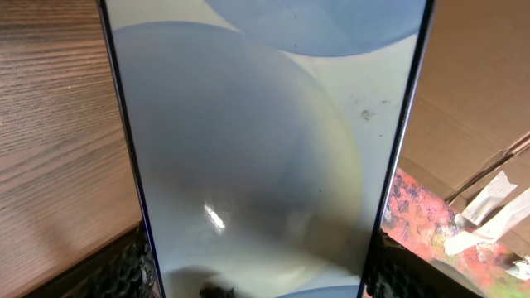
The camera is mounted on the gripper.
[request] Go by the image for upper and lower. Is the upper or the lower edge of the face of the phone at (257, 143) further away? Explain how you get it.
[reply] Normal (right, down, forward): (0.02, 0.39, -0.92)
Result: lower
